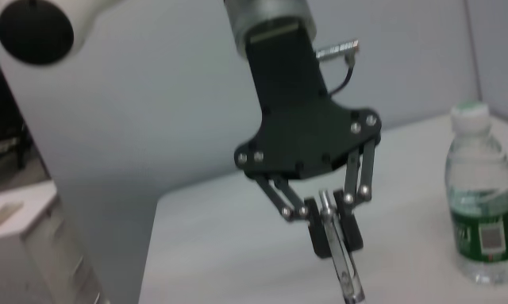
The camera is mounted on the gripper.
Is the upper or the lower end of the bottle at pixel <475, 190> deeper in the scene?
Lower
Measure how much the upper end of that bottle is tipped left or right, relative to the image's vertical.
3 degrees left
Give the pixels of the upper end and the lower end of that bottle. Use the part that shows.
<470, 103> and <480, 283>
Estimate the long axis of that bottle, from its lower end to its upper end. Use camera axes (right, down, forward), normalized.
[-0.14, -0.95, -0.26]
